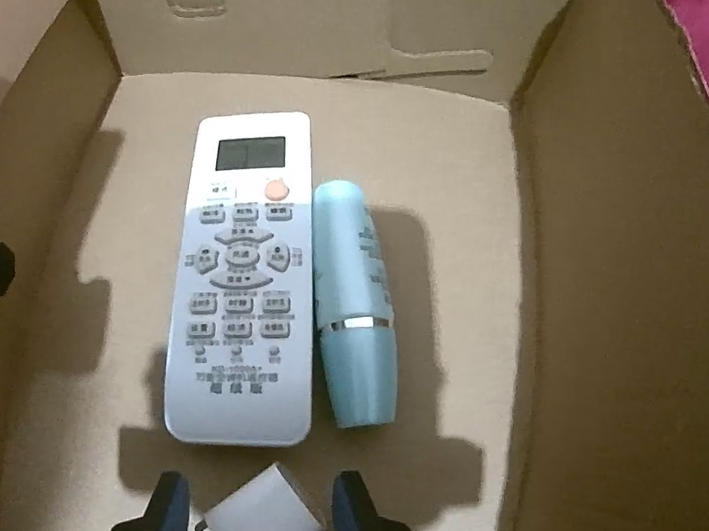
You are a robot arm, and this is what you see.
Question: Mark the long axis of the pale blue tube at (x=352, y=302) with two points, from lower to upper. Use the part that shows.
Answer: (x=366, y=425) and (x=334, y=180)

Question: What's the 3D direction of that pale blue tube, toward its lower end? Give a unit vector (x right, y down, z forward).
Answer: [0.12, 0.91, -0.39]

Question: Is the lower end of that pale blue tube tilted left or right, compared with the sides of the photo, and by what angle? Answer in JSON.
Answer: {"direction": "right", "degrees": 7}

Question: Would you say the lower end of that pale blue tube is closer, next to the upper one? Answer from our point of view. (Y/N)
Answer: Y

